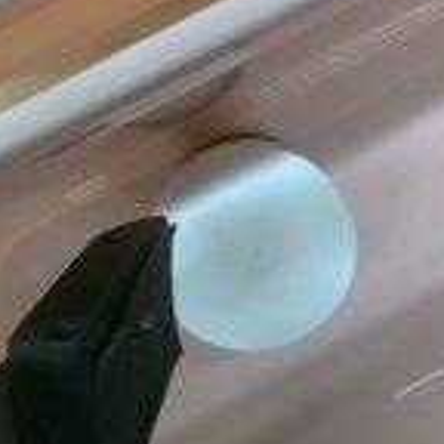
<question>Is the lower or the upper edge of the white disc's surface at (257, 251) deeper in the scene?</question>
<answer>the lower edge</answer>
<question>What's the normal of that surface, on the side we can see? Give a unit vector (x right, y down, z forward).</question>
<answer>[-0.02, 0.11, -0.99]</answer>
